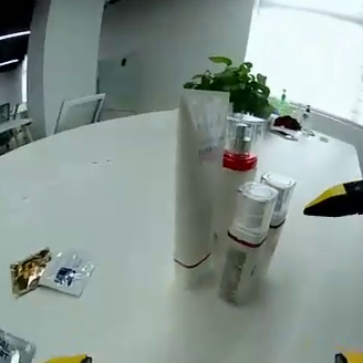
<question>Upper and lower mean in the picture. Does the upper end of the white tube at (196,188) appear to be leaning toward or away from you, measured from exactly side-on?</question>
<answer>Toward.</answer>
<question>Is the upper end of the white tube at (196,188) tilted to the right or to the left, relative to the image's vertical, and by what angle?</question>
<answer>Right by 3°.</answer>
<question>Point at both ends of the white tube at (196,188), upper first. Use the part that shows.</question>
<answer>(203,90) and (191,288)</answer>
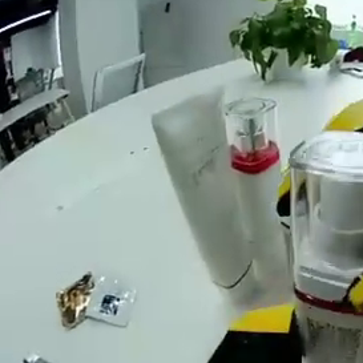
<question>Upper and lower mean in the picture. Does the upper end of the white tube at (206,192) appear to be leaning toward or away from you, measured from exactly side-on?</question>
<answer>Toward.</answer>
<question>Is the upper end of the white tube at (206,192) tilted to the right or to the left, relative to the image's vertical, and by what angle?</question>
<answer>Left by 16°.</answer>
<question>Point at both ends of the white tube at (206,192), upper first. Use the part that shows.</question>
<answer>(185,96) and (239,284)</answer>
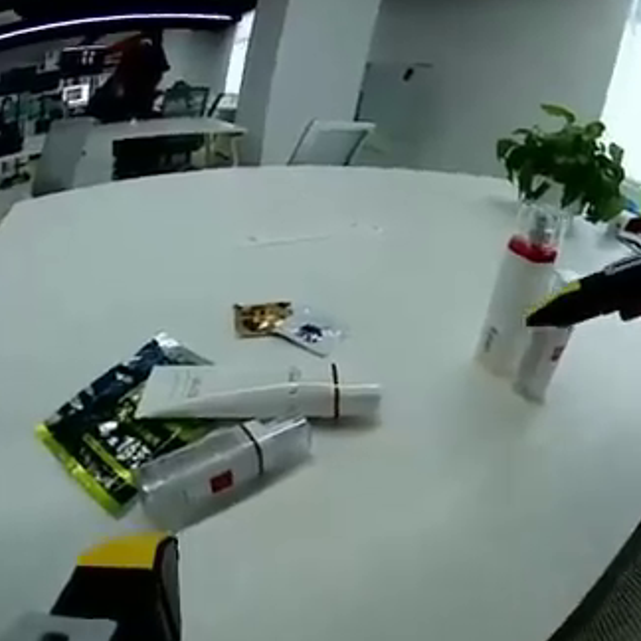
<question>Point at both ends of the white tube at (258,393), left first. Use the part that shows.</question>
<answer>(137,391) and (380,392)</answer>
